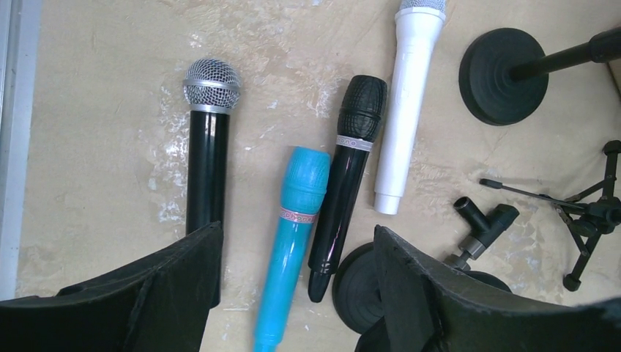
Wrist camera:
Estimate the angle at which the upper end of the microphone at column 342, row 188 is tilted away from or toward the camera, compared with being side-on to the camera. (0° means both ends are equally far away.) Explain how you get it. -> Ends: upper column 370, row 76; lower column 313, row 301
Axis, lower to upper (right, down, forward): (0.23, -0.97, -0.11)
Result: 8 deg toward
